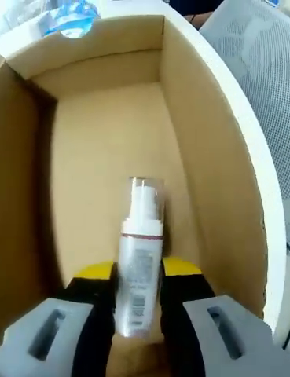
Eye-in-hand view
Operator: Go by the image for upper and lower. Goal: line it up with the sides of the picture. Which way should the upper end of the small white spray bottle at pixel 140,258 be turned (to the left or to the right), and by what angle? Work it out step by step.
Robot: Ends: upper 148,177; lower 131,337
Result: turn it left by 6 deg
